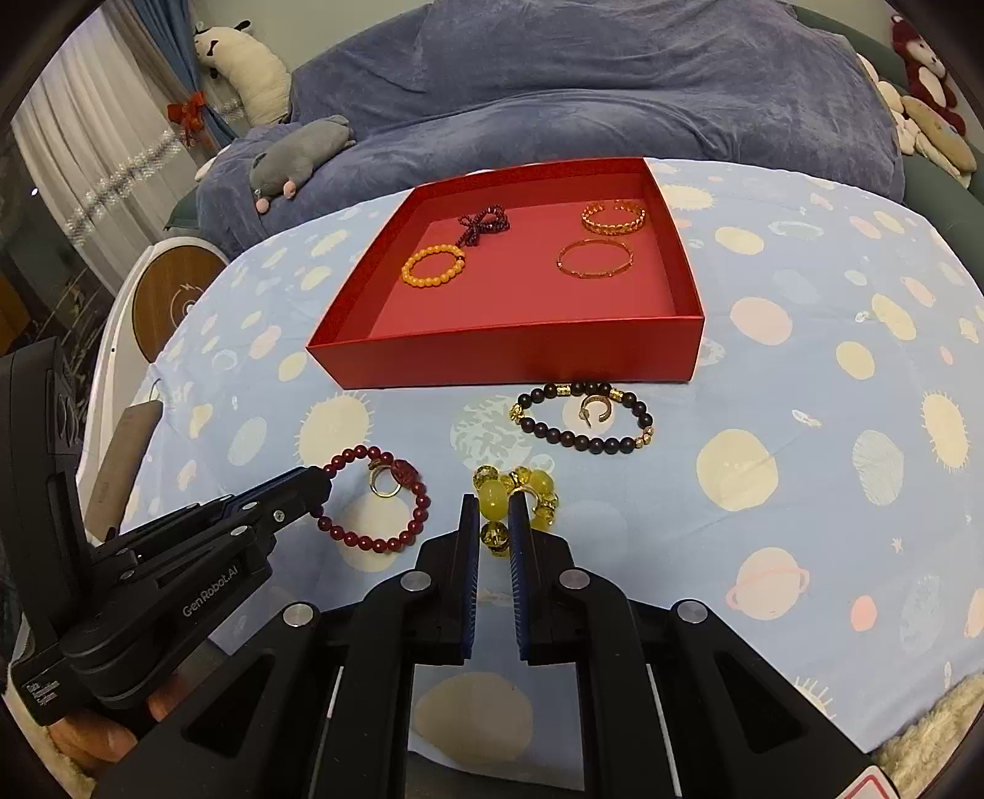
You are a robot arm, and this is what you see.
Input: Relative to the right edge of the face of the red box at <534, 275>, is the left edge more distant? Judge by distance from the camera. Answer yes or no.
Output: Yes.
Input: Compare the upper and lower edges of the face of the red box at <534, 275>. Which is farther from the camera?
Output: Upper.
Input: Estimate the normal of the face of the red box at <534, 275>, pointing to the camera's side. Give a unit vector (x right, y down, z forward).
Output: (-0.26, -0.56, -0.79)
